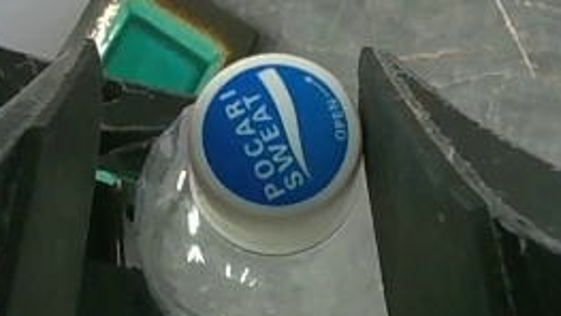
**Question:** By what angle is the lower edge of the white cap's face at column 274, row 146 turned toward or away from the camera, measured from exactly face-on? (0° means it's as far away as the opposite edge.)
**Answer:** 6 degrees toward.

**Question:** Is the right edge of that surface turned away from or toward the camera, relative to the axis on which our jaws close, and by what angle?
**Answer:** 3 degrees toward.

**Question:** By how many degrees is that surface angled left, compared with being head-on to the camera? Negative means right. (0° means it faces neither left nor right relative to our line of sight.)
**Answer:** 1

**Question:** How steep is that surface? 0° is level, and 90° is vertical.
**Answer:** 35 degrees.

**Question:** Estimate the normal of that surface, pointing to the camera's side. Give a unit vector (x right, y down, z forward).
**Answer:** [-0.01, -0.09, -1.00]

